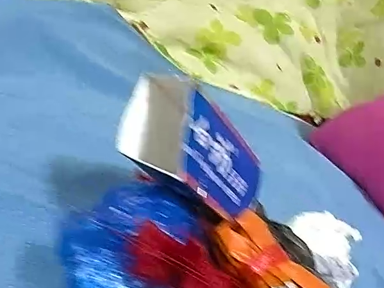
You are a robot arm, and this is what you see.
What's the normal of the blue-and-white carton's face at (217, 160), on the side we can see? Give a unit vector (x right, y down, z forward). [0.81, -0.07, -0.58]
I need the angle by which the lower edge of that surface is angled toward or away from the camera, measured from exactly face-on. Toward by 3 degrees
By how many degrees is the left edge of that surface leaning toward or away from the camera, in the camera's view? Toward by 58 degrees
